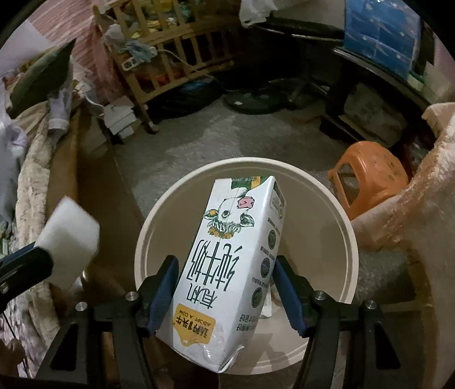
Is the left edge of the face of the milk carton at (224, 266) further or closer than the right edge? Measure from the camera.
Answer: Further
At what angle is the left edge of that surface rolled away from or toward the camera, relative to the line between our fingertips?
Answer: Away from the camera by 27°
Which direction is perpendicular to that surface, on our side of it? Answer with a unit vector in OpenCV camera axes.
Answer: [-0.44, -0.52, -0.74]
